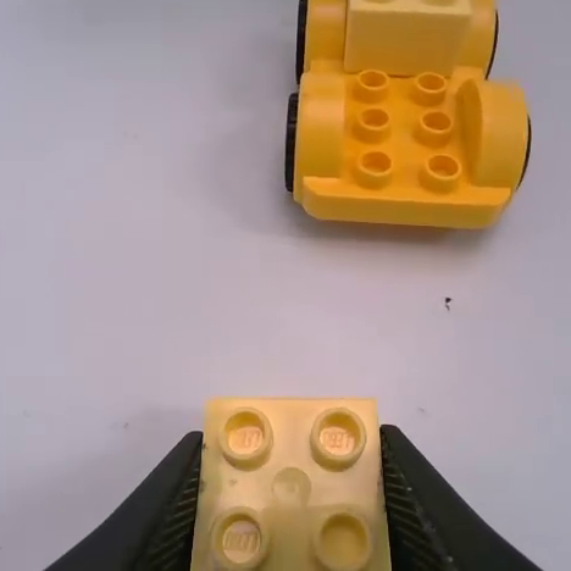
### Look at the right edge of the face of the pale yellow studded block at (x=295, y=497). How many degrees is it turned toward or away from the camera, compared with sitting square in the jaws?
0 degrees.

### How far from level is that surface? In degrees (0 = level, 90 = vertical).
4 degrees.

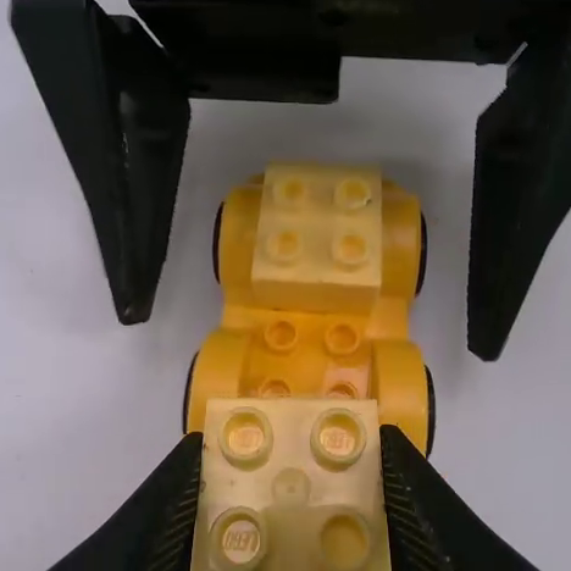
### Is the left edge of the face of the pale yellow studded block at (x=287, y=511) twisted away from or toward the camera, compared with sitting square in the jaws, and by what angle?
Away from the camera by 1 degree.

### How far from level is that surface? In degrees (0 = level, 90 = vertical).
5 degrees.

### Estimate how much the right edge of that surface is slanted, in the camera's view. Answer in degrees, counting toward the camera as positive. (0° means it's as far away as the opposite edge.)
2

